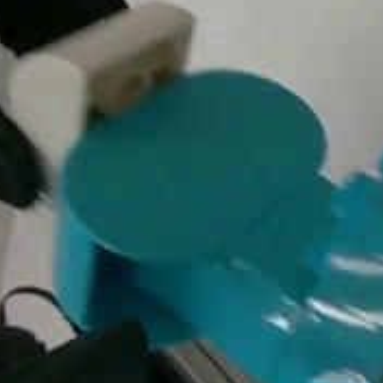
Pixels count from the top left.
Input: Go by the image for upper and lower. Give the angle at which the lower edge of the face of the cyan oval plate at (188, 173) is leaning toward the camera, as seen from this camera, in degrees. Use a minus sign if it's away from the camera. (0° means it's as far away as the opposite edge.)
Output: 42
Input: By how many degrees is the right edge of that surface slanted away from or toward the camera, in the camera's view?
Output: away from the camera by 3 degrees
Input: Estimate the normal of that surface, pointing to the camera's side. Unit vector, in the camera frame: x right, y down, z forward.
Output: x=0.04, y=-0.66, z=-0.75
